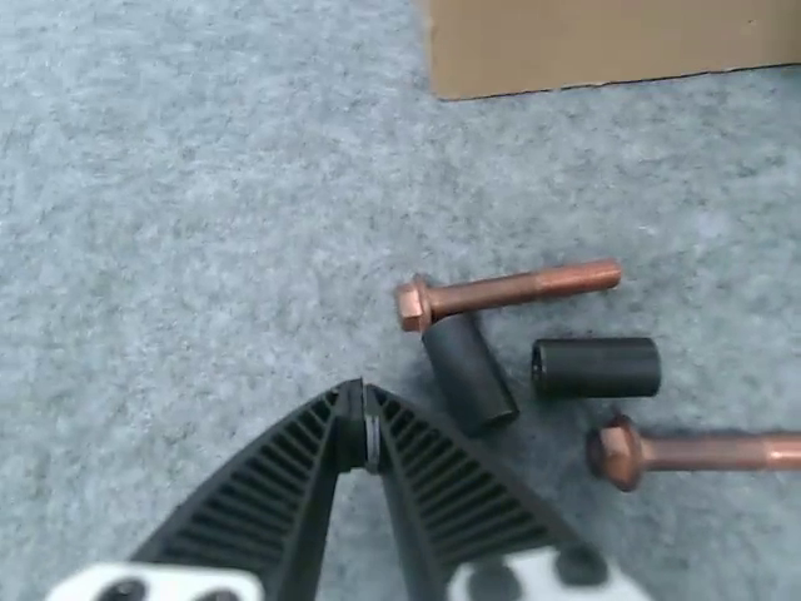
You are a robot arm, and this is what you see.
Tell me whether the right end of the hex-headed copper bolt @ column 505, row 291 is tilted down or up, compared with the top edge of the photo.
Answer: Up
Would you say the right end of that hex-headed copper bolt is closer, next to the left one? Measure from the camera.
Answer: Nope
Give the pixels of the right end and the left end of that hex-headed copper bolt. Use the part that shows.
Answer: column 621, row 272 and column 397, row 309
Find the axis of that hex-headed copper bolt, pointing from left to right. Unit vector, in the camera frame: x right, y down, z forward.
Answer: x=0.98, y=-0.16, z=0.13
